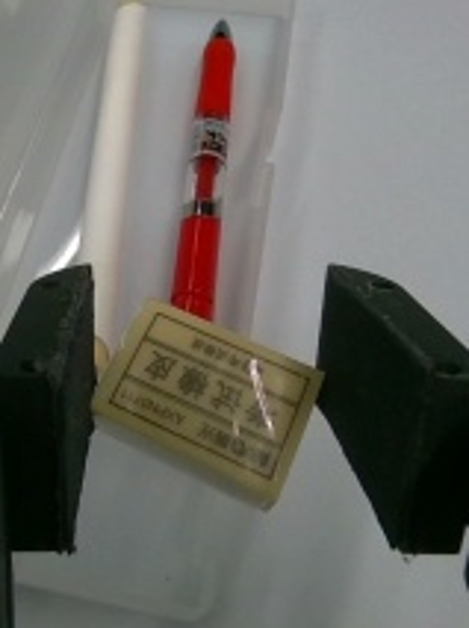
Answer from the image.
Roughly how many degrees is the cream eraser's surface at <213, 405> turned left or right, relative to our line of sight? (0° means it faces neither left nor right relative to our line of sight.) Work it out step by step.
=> Normal (right, down, forward): (0.11, -0.33, -0.94)
Result: Right by 5 degrees
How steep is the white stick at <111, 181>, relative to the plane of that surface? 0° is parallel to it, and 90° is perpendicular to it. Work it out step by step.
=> Ends: lower <94, 348>; upper <129, 3>
Axis, upper to lower (right, down, forward): (0.02, 0.88, -0.47)
Other normal: (0.11, -0.33, -0.94)
Result: 9 degrees
